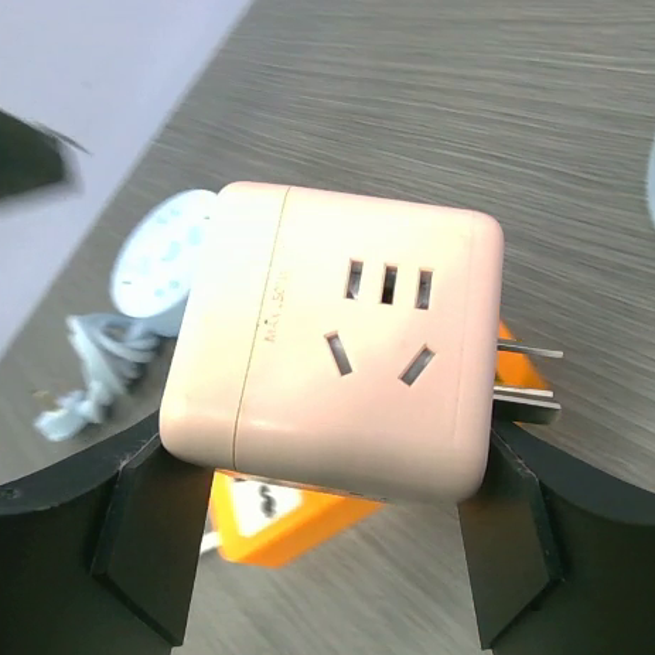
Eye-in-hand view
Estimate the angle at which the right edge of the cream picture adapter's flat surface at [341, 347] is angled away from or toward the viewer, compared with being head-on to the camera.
toward the viewer by 2 degrees
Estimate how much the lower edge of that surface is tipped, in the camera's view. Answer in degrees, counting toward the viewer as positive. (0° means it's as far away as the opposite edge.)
15
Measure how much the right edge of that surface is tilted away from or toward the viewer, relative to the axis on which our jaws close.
toward the viewer by 2 degrees
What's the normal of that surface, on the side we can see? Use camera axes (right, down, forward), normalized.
(-0.05, -0.29, -0.96)
